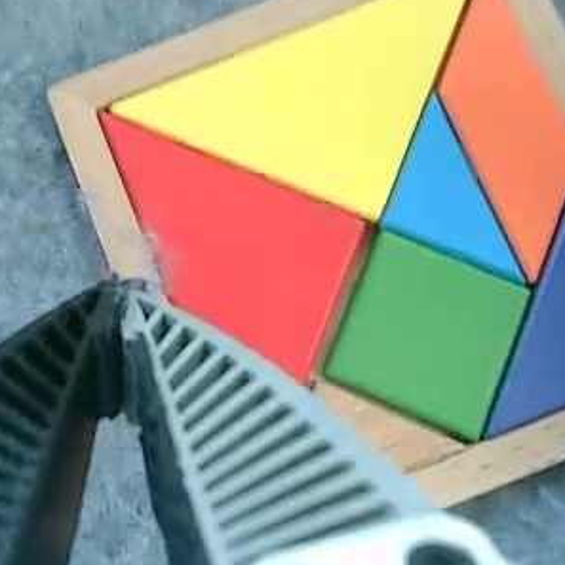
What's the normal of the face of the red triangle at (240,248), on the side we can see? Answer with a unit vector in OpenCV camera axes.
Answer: (0.06, -0.10, -0.99)
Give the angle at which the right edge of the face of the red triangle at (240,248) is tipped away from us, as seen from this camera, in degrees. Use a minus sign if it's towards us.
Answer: 1
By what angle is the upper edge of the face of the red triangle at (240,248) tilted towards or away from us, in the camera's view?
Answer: 8° away.
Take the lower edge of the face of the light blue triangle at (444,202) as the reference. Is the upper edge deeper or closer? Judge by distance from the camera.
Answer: Deeper.
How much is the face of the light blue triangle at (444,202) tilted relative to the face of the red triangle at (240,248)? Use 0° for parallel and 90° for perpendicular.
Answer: 0°.
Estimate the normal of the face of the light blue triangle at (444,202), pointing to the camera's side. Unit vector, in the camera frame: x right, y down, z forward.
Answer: (0.07, -0.09, -0.99)
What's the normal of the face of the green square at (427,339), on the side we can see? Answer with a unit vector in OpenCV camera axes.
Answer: (0.07, -0.08, -0.99)
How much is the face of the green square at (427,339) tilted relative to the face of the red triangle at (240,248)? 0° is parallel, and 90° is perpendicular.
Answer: 1°.
